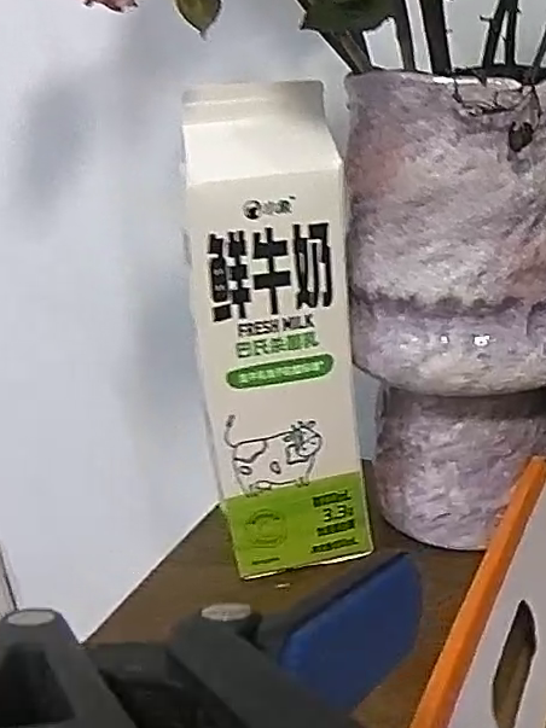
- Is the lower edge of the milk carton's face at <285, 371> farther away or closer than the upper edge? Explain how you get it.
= Normal (right, down, forward): x=0.16, y=0.31, z=-0.94
Result: Farther away
